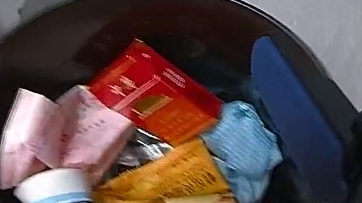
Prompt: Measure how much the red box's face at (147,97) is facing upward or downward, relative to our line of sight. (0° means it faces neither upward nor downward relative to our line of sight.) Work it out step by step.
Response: Normal (right, down, forward): (0.01, 0.45, -0.90)
Result: 26 deg down.

